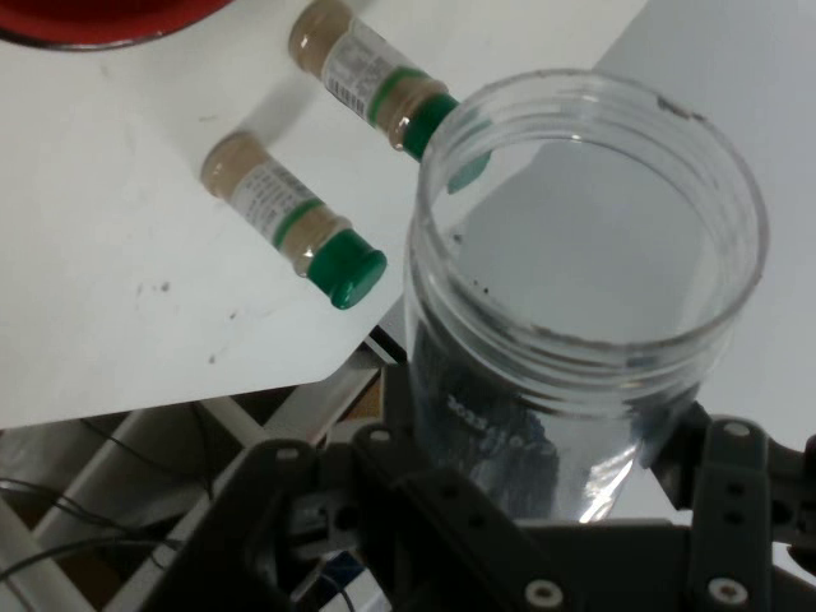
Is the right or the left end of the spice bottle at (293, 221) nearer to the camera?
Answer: Right
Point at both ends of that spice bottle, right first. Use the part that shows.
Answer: (368, 291) and (214, 147)
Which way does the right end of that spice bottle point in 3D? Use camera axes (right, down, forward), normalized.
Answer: [0.71, 0.66, -0.24]
